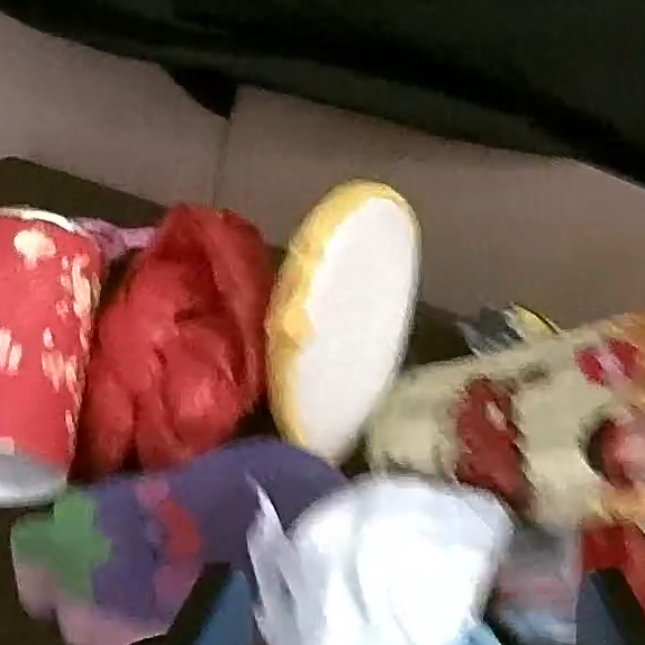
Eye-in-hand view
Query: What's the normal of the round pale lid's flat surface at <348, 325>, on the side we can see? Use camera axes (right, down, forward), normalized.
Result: (0.86, 0.19, -0.47)
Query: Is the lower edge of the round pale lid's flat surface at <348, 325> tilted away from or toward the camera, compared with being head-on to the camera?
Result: away
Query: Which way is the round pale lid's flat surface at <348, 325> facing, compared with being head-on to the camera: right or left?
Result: right
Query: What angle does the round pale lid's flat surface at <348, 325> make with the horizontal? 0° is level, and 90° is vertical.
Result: 73°
